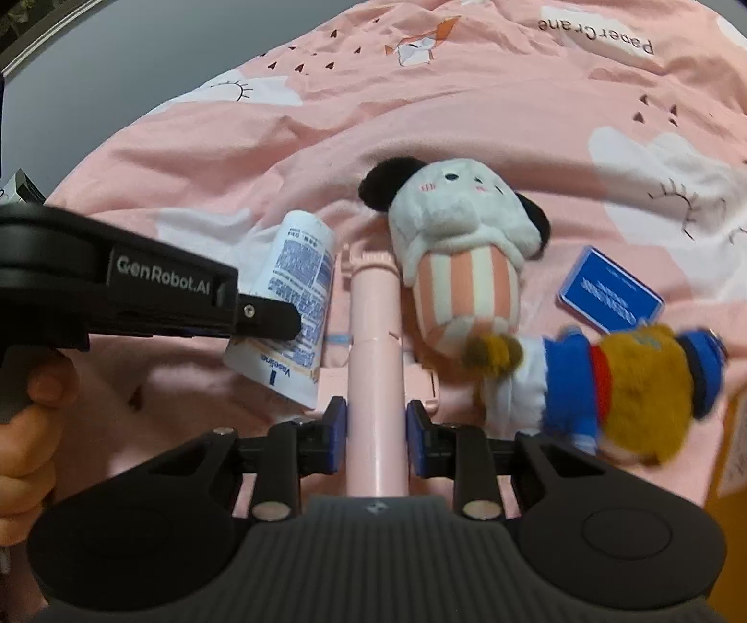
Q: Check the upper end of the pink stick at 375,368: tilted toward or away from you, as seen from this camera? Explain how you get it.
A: Ends: upper 374,238; lower 375,497
Axis, lower to upper (right, down, forward): (0.00, -0.73, 0.69)
Result: away from me
